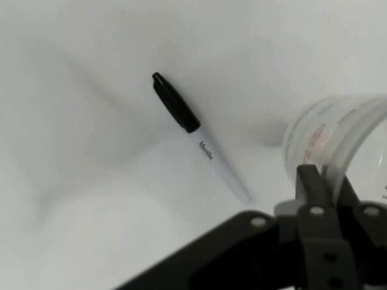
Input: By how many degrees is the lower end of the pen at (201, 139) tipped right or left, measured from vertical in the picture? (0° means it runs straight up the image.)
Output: right by 36 deg
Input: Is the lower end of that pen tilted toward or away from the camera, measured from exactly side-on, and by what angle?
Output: away by 22 deg
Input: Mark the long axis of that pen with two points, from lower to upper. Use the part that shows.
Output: (248, 203) and (153, 73)
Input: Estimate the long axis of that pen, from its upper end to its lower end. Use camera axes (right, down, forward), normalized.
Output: x=0.55, y=0.75, z=0.36
